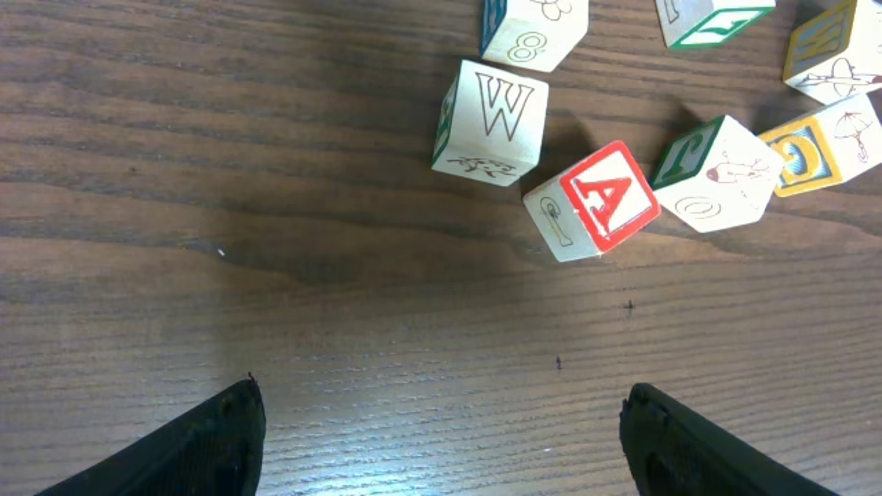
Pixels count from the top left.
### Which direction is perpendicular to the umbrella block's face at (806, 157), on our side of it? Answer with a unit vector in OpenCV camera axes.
x=-0.88, y=0.41, z=-0.25

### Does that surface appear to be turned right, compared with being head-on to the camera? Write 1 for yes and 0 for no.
0

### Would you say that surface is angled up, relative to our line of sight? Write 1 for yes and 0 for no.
0

